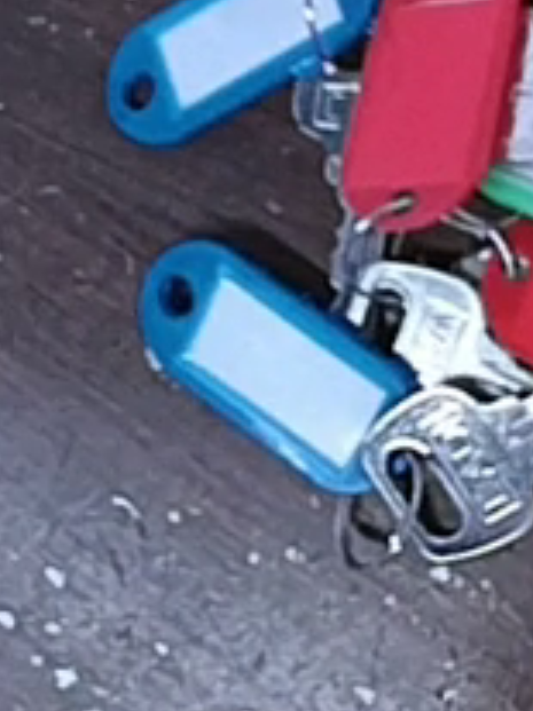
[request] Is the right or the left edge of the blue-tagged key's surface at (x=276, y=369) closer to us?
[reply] right
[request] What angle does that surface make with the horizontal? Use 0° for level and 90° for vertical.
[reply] 10 degrees
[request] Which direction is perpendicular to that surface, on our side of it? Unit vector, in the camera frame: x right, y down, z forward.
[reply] (-0.44, 0.11, -0.89)
